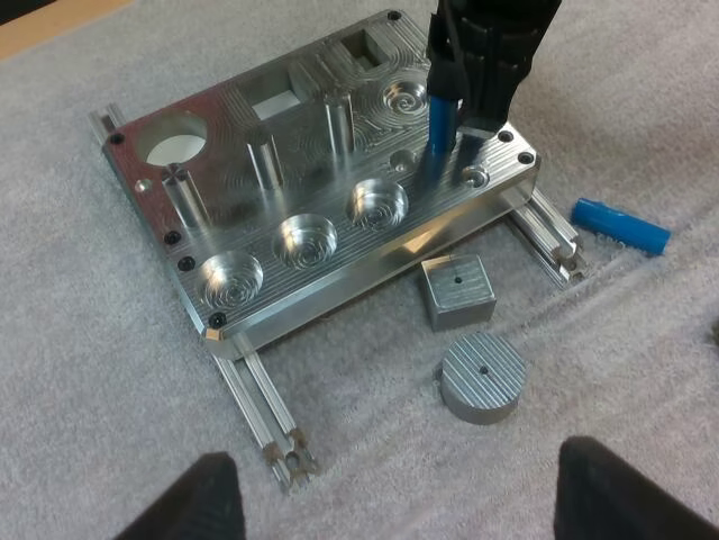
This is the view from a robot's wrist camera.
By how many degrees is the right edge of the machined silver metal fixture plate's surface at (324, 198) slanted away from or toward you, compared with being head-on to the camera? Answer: 6° toward me
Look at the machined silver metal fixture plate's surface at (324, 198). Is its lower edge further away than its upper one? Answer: nope
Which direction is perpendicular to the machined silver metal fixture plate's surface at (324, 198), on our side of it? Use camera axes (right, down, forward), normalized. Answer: (-0.05, -0.50, -0.87)
